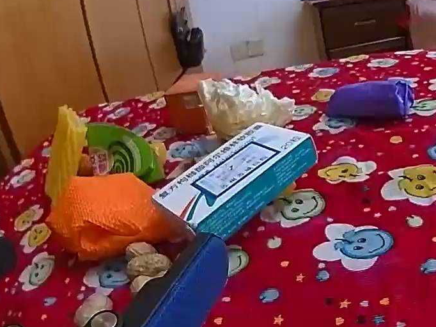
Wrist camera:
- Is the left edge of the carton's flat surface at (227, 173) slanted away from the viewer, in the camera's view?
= Yes
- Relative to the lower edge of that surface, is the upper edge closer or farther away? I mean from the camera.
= Farther away
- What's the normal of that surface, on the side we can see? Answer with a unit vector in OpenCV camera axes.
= [-0.34, -0.82, -0.46]
